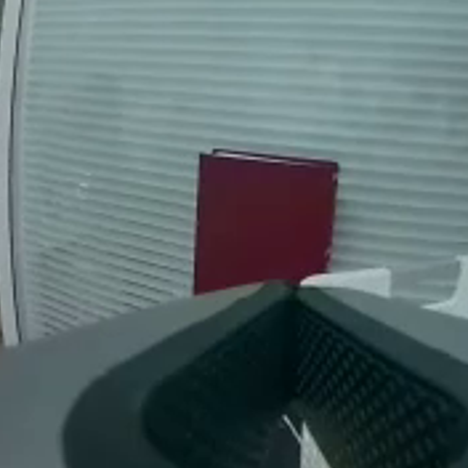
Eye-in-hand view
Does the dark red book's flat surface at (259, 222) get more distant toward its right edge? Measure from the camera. No.
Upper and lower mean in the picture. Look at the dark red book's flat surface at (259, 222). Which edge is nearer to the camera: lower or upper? Upper.
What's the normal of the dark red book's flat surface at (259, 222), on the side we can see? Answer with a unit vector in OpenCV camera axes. (-0.22, 0.28, -0.93)
